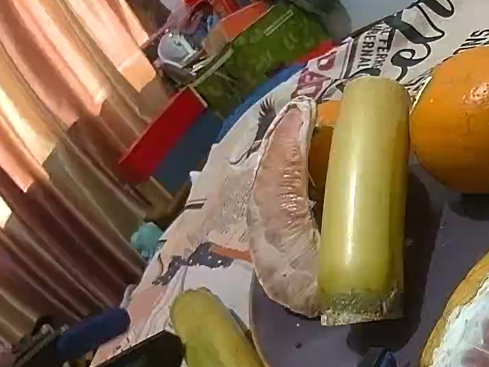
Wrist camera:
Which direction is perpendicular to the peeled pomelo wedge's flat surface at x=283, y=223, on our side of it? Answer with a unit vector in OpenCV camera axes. [-0.57, -0.18, -0.80]
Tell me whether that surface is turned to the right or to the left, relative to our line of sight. left
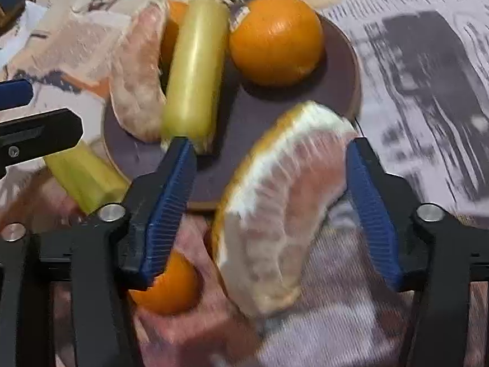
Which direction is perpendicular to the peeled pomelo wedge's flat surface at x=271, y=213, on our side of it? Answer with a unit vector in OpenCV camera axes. [0.28, 0.01, -0.96]
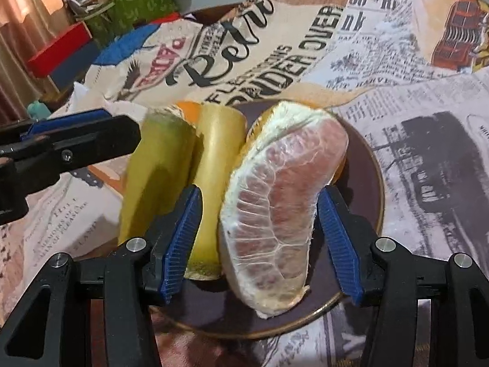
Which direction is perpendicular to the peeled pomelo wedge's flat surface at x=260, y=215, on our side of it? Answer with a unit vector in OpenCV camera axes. [-0.09, 0.04, -1.00]
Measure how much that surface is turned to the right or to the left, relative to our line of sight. 2° left
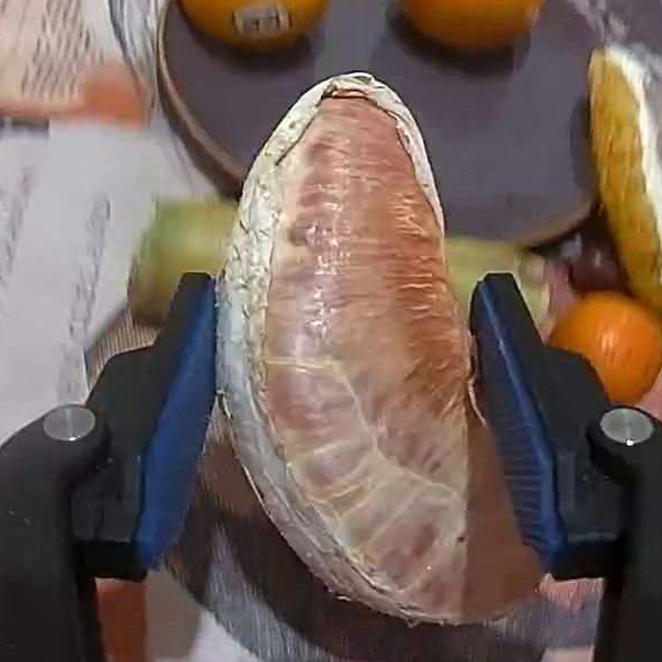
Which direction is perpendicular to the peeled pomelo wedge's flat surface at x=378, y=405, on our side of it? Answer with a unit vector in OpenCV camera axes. [0.13, -0.28, -0.95]
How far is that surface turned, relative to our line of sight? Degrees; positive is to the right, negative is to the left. 11
